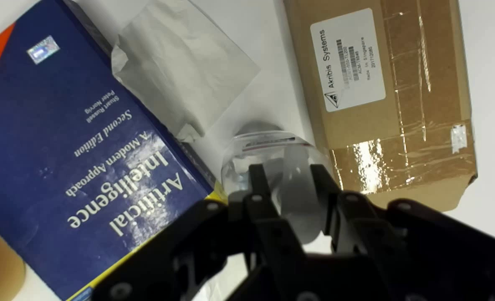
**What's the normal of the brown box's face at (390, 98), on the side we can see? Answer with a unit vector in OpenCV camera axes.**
(0.05, 0.24, -0.97)

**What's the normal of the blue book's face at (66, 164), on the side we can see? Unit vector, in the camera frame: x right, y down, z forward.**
(0.09, 0.17, -0.98)

